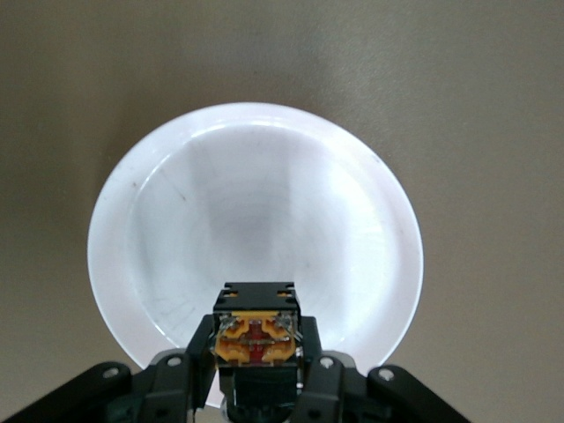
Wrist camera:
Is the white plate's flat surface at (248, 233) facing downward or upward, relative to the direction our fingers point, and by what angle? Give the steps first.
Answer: Normal (right, down, forward): (-0.02, 0.27, -0.96)
Fingers: (0.00, -0.11, 0.99)
Result: Down by 10 degrees
